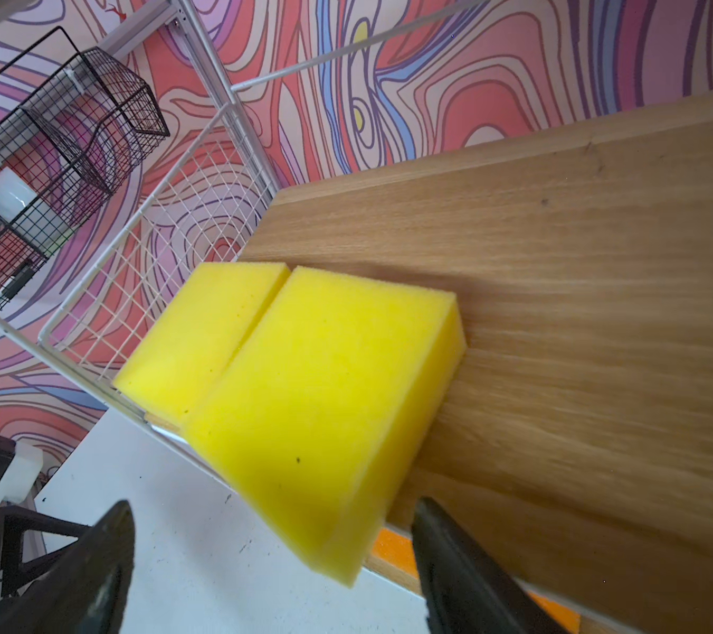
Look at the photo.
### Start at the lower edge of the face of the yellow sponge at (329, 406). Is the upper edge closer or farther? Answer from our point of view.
farther

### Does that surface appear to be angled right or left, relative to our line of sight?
left

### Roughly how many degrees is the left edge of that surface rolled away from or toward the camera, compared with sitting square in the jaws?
away from the camera by 28°

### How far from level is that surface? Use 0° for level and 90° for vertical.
2°

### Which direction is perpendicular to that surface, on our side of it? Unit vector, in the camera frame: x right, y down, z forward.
(-0.29, -0.59, -0.75)

